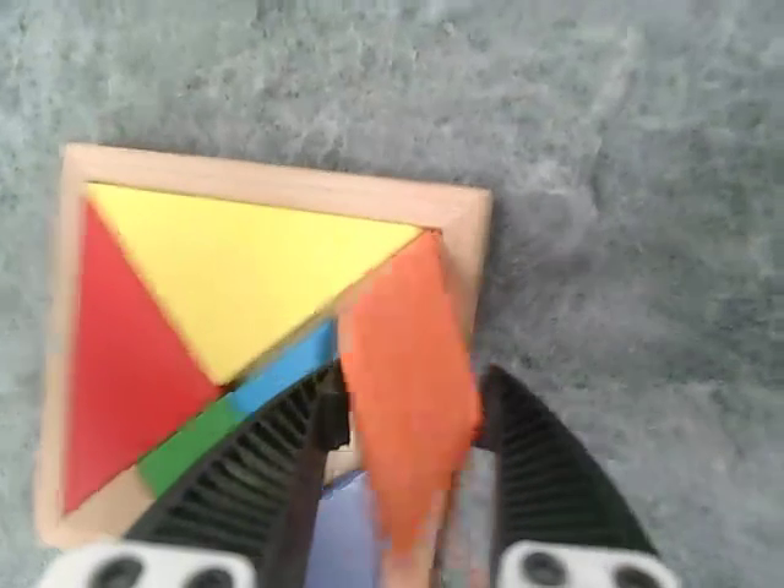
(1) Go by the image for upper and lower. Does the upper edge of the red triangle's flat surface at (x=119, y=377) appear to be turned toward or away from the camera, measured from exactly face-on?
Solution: Toward.
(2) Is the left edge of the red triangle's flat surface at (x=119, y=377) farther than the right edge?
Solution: Yes.
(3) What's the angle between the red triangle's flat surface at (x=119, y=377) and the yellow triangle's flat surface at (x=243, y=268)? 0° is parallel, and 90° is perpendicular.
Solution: 1°.
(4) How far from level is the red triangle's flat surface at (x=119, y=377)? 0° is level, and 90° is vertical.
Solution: 1°.
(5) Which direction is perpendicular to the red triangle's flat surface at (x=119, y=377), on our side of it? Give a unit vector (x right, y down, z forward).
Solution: (-0.31, 0.08, -0.95)
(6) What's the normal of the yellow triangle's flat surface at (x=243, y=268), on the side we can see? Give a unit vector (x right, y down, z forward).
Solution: (-0.32, 0.09, -0.94)
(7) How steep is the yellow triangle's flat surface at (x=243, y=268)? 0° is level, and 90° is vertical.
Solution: 1°.
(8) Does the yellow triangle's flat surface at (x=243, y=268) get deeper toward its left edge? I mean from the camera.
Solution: Yes.
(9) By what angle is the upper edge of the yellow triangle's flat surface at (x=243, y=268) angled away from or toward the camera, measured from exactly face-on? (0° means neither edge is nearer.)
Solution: 4° toward.
